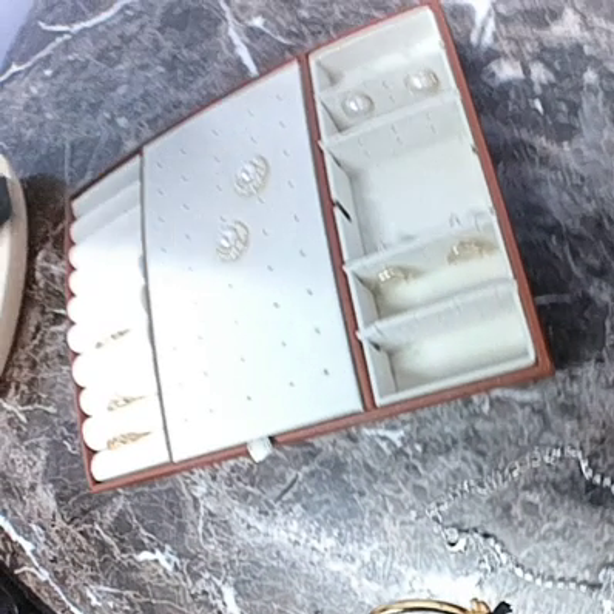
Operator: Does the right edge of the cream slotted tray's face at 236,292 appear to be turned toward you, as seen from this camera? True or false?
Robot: True
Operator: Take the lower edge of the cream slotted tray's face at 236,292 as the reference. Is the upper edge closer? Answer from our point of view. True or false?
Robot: False
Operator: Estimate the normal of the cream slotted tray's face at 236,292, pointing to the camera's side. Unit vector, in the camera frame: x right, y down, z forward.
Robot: [-0.50, -0.18, -0.85]
